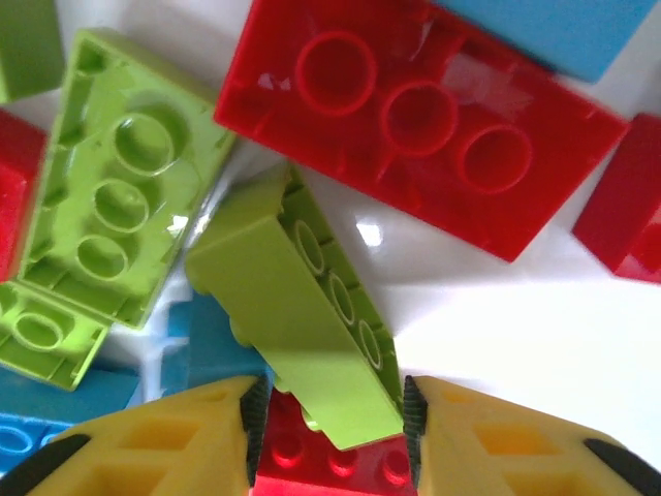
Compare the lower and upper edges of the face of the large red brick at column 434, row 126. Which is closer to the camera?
upper
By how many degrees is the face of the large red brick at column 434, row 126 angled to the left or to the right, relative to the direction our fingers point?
2 degrees left
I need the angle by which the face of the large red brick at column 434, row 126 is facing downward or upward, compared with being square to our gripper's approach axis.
6 degrees down
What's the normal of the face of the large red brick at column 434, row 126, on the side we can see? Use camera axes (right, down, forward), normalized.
x=-0.05, y=0.54, z=-0.84
